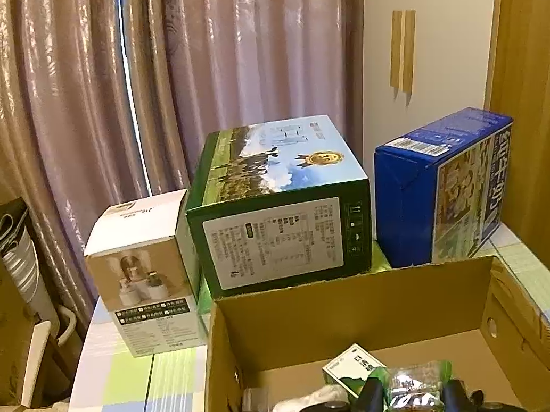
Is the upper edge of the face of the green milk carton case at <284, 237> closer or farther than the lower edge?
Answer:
Closer.
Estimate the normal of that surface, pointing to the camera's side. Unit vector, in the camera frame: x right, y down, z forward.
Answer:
[0.06, 0.43, -0.90]
